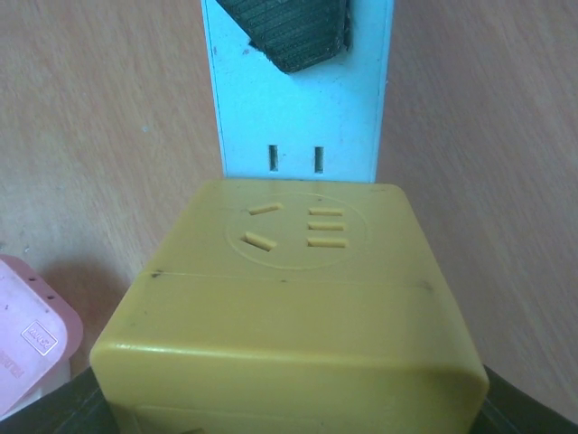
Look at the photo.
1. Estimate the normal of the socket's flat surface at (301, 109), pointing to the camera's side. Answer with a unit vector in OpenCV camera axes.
[-0.10, 0.51, -0.86]
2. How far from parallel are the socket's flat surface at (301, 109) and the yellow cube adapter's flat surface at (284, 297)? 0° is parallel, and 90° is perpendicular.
88 deg
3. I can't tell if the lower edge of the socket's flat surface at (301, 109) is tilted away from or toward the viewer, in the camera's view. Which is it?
away from the viewer
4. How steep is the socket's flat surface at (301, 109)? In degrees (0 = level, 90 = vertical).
40 deg
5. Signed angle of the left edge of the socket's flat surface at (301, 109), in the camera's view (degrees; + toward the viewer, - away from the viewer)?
-4
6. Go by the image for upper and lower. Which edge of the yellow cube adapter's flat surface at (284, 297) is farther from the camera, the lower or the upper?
the upper edge
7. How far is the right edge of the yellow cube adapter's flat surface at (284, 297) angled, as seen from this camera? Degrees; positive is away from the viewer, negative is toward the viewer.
0
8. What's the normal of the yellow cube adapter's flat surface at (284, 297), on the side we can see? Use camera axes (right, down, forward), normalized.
[0.00, -0.84, -0.55]
